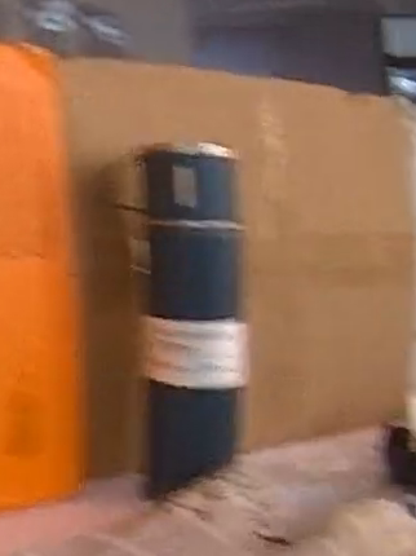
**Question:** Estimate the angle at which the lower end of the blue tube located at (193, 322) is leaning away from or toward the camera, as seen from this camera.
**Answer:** Away by 8 deg

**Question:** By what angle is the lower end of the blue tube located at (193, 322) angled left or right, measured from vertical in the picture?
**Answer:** Left by 1 deg

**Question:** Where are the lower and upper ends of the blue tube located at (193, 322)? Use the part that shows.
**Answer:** (185, 501) and (188, 143)

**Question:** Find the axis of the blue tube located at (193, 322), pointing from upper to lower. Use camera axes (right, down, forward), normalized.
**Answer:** [-0.03, 1.00, 0.09]

